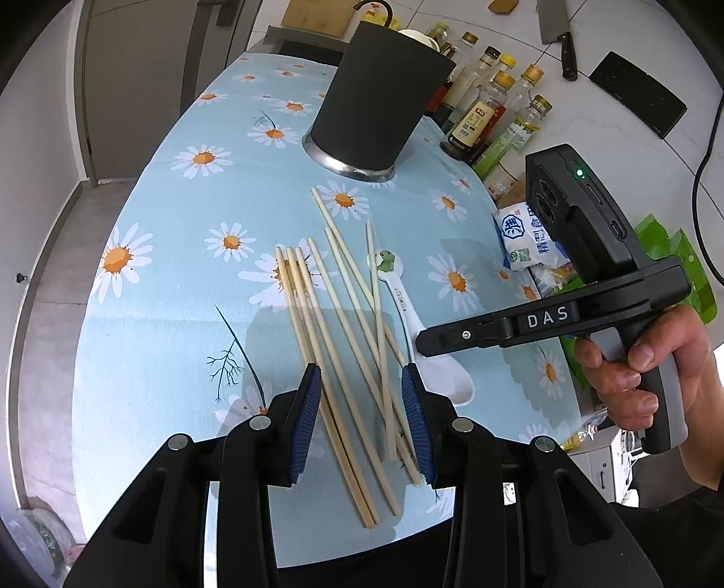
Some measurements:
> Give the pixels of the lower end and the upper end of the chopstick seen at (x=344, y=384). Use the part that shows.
(x=399, y=515) and (x=296, y=247)
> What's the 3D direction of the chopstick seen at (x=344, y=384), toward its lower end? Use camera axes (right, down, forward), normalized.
(0.36, 0.85, -0.38)
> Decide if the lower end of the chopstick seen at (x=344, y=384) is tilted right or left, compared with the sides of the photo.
right
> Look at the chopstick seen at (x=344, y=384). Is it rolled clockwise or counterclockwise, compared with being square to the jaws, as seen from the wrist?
counterclockwise
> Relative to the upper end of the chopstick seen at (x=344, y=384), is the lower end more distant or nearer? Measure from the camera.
nearer
